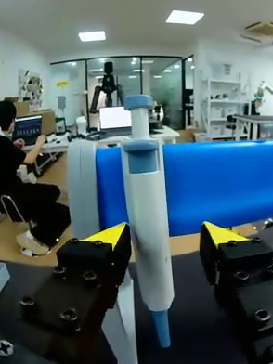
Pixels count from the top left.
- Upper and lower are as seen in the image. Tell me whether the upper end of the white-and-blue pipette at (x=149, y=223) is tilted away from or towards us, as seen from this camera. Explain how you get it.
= Ends: upper (x=137, y=94); lower (x=167, y=347)
Axis, lower to upper (right, down, forward): (-0.10, -0.99, -0.14)
Result: towards us
